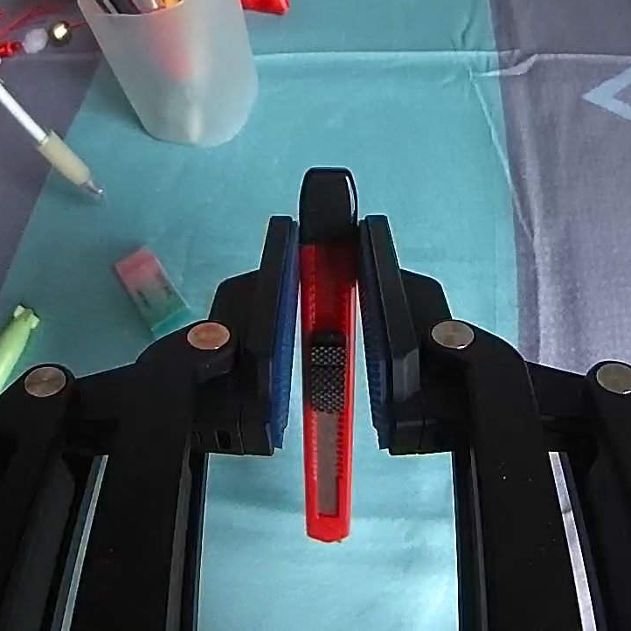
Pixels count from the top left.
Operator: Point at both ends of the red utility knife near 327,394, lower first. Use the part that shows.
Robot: 327,541 and 327,245
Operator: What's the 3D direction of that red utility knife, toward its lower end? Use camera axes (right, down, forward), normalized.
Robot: x=0.00, y=0.93, z=0.36
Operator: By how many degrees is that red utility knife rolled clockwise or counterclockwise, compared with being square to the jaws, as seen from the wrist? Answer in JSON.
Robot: {"direction": "none", "degrees": 0}
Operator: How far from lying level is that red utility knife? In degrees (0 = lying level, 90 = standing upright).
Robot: 40°
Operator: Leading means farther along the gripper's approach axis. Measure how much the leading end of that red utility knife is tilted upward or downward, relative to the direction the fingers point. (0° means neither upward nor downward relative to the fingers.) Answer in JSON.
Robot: {"direction": "up", "degrees": 73}
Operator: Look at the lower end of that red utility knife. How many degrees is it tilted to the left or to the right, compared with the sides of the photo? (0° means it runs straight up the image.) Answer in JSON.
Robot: {"direction": "none", "degrees": 0}
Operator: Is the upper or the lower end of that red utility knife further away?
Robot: lower
